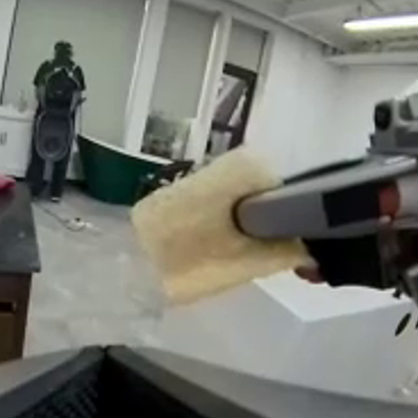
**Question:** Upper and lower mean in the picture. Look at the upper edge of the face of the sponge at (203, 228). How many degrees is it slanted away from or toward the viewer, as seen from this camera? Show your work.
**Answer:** Normal (right, down, forward): x=-0.02, y=0.02, z=-1.00
Result: 5° toward

